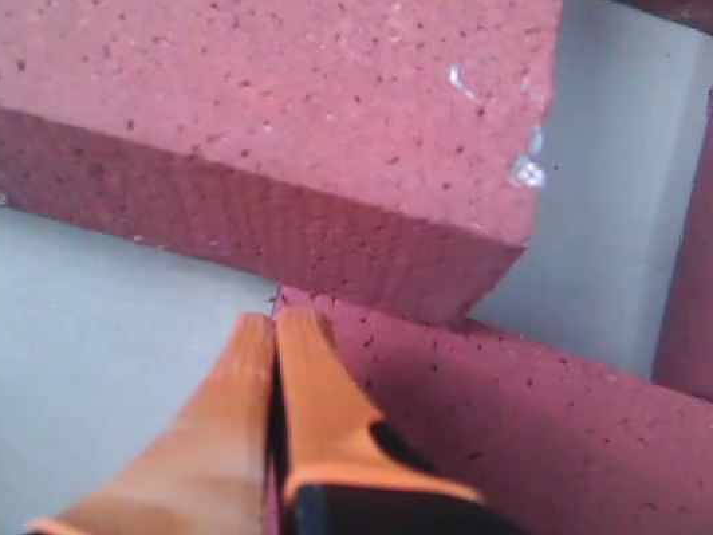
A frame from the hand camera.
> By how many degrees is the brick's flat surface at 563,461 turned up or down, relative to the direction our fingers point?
Up by 30°
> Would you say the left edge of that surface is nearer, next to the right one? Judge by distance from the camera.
Yes
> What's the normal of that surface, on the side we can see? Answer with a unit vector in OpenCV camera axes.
(0.19, -0.04, -0.98)
